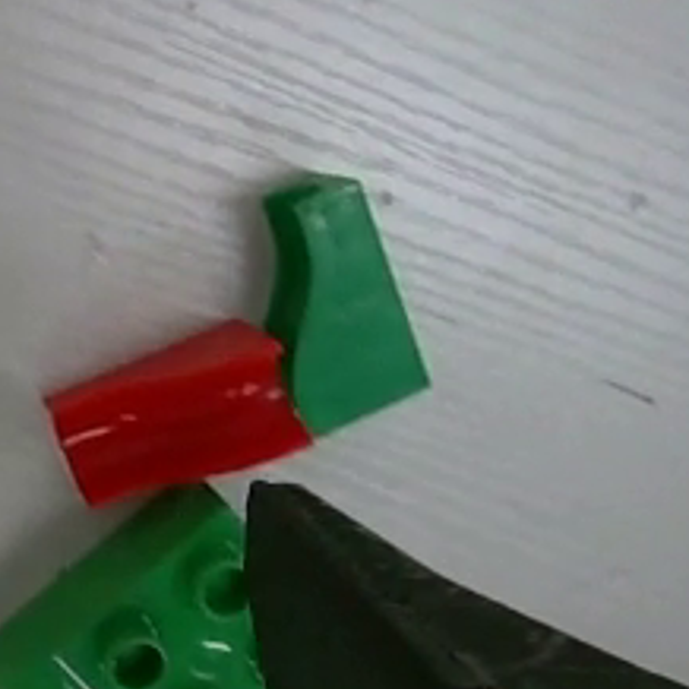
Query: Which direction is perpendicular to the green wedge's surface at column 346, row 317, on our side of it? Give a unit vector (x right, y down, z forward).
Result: [0.34, 0.20, -0.92]
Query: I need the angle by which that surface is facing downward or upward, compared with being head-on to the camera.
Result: 11° downward.
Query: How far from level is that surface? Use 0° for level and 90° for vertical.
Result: 2°.
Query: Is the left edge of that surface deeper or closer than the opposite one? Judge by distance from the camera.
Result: Closer.
